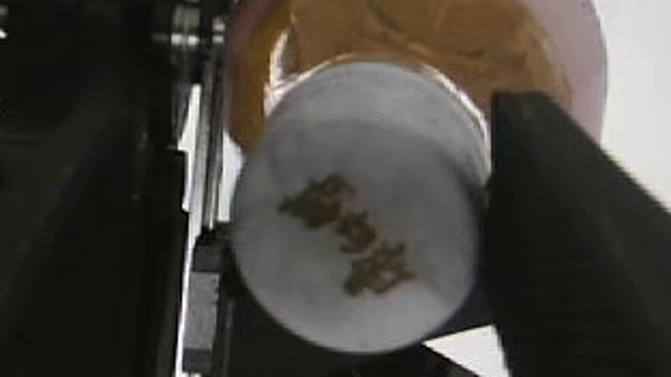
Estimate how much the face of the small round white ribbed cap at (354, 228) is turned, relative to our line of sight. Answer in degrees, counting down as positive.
26

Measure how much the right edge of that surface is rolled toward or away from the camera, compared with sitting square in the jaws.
Toward the camera by 18°.

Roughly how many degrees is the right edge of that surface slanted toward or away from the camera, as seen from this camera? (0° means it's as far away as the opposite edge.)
Toward the camera by 16°.

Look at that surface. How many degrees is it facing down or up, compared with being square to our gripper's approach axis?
Up by 13°.

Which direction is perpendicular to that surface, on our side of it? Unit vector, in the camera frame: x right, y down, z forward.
(-0.27, 0.39, -0.88)

